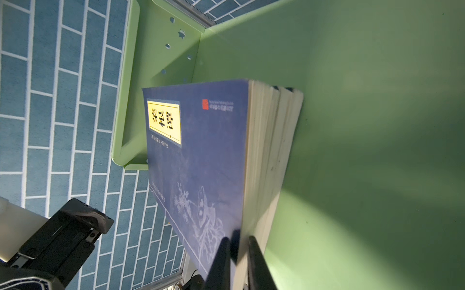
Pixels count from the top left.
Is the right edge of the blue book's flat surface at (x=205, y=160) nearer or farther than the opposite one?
nearer
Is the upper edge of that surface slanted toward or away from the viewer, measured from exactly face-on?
toward
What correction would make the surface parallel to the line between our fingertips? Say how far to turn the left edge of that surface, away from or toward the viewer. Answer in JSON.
{"turn": "toward", "degrees": 50}
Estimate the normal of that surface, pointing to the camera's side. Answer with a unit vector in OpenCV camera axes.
(-0.77, 0.09, -0.63)
